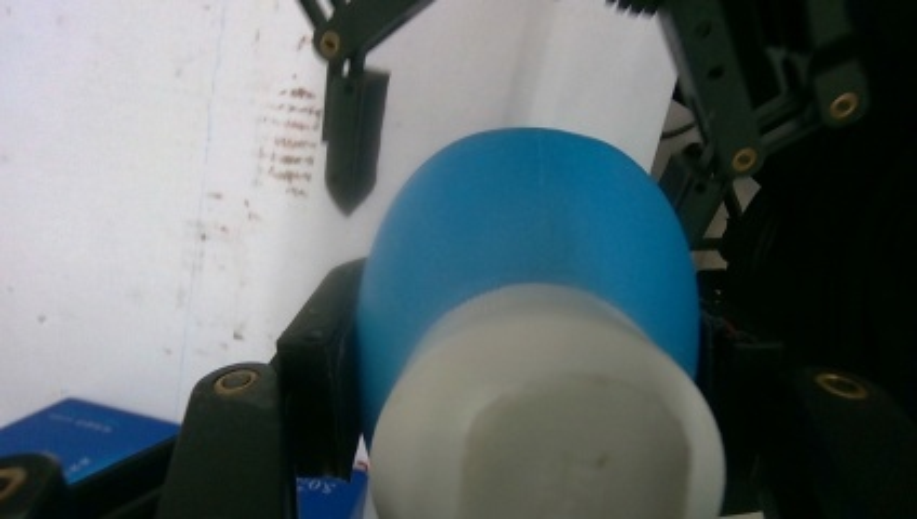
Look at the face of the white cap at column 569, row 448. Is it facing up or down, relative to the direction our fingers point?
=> Up.
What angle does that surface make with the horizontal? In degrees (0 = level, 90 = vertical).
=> 3°.
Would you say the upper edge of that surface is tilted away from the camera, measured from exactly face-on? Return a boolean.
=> False
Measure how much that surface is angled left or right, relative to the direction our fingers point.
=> 2° left.
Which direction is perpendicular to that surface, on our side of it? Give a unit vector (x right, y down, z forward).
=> [-0.04, 0.12, -0.99]
